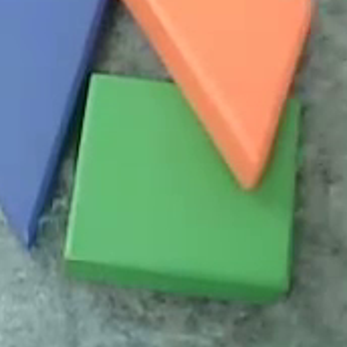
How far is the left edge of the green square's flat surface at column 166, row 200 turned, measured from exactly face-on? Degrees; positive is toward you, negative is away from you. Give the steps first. Normal (right, down, forward): [0.12, -0.40, -0.91]
Result: 7
